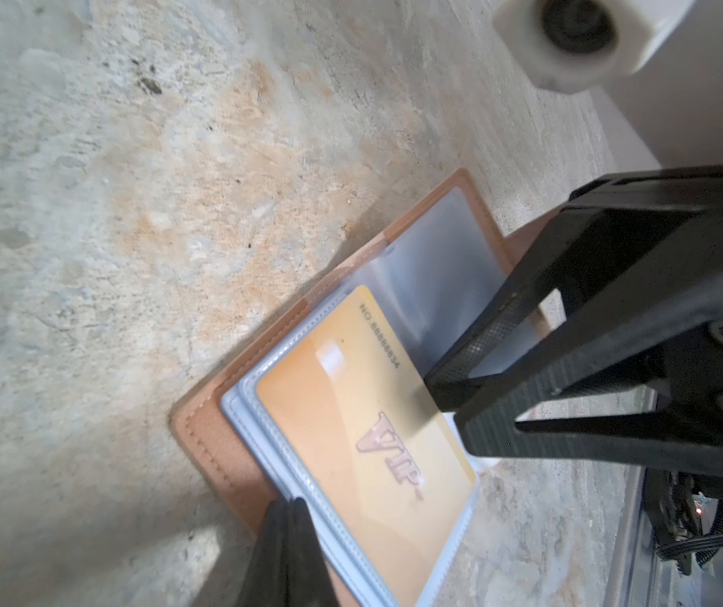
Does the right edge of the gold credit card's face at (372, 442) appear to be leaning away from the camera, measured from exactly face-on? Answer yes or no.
yes
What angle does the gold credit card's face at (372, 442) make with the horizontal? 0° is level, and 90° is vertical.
6 degrees
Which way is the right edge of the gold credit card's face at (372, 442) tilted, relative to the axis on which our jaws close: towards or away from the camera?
away
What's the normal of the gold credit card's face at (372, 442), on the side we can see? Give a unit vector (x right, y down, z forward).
(0.64, -0.19, -0.74)
